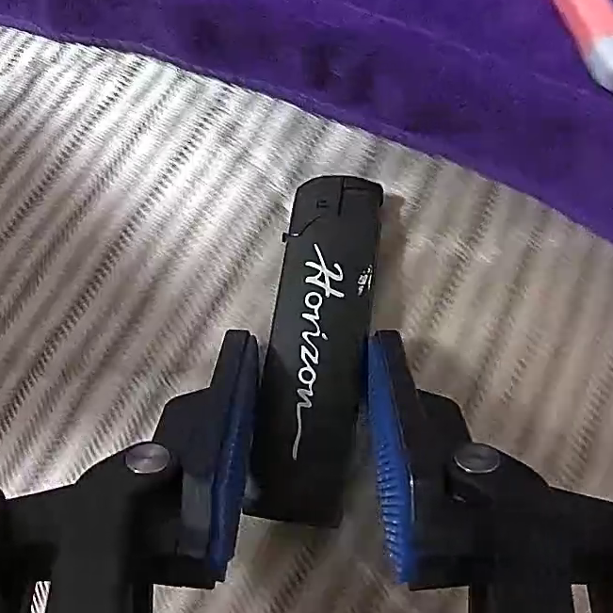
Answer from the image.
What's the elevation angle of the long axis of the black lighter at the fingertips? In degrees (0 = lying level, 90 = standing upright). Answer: 0°
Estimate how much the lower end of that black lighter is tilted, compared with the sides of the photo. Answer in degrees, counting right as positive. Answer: -8
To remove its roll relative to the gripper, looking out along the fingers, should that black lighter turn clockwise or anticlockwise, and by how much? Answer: turn it anticlockwise by 11°
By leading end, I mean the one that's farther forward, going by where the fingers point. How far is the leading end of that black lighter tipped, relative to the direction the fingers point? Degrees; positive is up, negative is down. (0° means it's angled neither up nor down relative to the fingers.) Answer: 47
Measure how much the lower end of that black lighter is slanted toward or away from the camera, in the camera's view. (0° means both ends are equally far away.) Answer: toward the camera by 14°
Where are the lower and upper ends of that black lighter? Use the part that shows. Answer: (289, 523) and (340, 174)
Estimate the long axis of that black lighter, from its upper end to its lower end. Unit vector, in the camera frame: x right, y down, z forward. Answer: x=-0.14, y=0.95, z=-0.29
